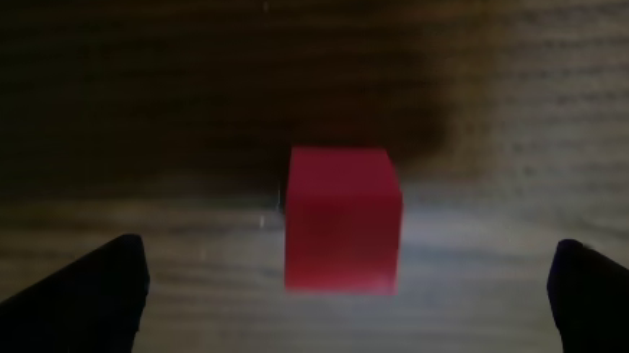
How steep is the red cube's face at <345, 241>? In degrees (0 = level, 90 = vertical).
8°.
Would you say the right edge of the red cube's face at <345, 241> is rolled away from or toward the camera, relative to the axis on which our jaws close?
Away from the camera.
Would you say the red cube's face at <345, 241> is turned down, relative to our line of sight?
Yes.
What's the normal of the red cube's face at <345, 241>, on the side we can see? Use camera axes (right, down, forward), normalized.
(0.02, 0.27, -0.96)
